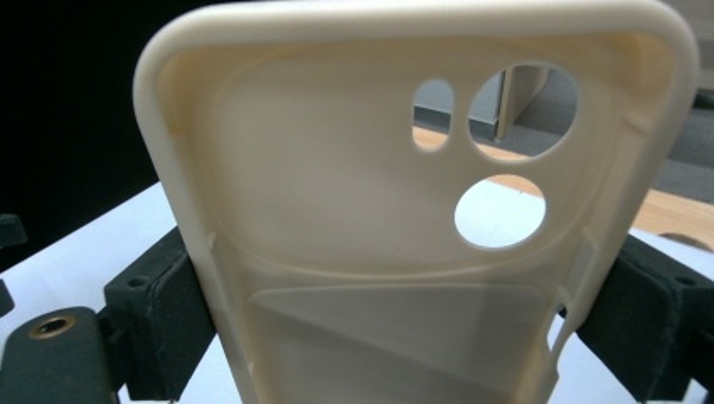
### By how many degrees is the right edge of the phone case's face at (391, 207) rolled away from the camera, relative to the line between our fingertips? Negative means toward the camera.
-1

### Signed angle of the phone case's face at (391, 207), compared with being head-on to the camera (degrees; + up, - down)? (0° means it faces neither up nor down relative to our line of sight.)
-29

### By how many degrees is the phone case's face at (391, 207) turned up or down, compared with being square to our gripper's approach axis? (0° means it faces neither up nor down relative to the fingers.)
10° down.

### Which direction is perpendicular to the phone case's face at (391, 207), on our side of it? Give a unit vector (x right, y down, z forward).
x=-0.01, y=0.47, z=-0.88

